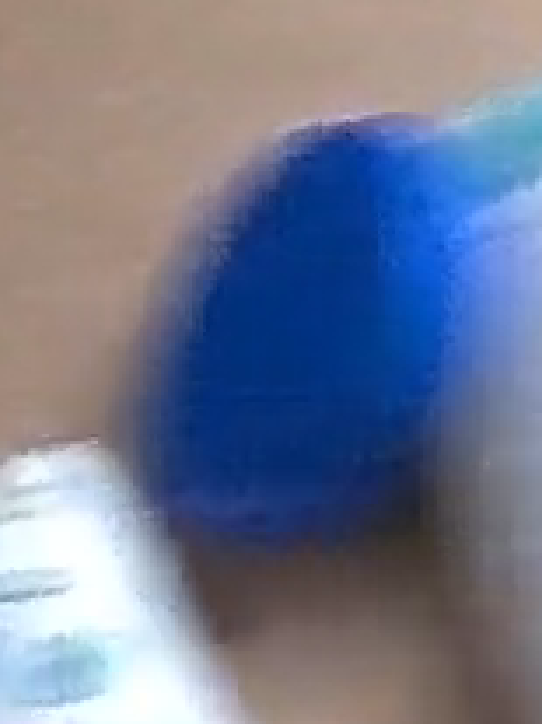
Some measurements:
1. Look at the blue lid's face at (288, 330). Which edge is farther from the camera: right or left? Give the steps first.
Normal (right, down, forward): [-0.70, -0.32, -0.64]
Result: Left.
